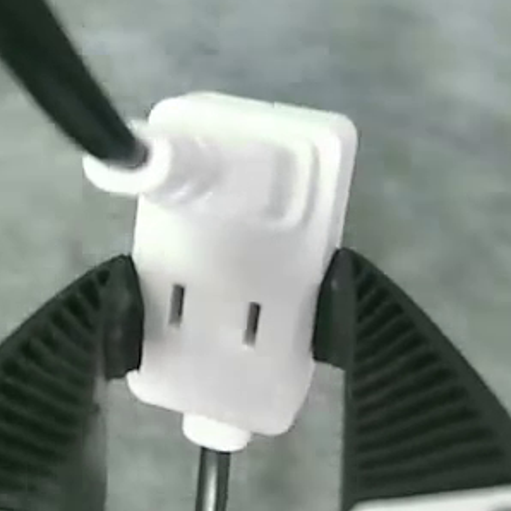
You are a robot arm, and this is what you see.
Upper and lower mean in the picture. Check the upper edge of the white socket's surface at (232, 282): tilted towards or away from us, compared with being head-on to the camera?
Towards
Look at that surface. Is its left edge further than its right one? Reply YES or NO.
YES
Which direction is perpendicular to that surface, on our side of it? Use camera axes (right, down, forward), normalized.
x=-0.22, y=0.25, z=-0.94
